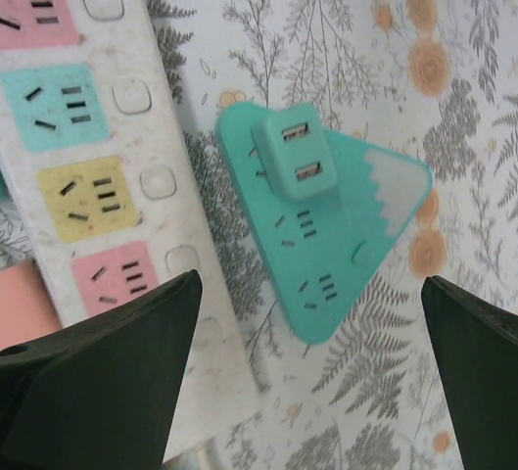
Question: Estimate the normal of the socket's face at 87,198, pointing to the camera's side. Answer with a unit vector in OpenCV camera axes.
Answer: (0.32, 0.10, -0.94)

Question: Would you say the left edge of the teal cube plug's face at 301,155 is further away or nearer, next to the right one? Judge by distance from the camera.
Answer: Nearer.

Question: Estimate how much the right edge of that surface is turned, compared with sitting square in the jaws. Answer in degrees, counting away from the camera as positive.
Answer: 19

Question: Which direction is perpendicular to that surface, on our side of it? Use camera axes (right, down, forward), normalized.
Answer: (0.18, 0.17, -0.97)

